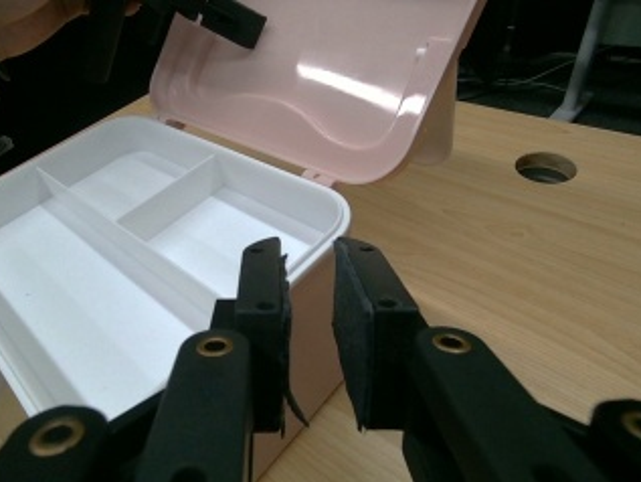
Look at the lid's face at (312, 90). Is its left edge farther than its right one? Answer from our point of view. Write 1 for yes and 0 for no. 1
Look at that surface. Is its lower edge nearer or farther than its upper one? Nearer.
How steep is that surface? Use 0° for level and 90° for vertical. 43°.
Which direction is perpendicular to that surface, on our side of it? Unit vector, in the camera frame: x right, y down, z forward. x=-0.42, y=-0.10, z=-0.90
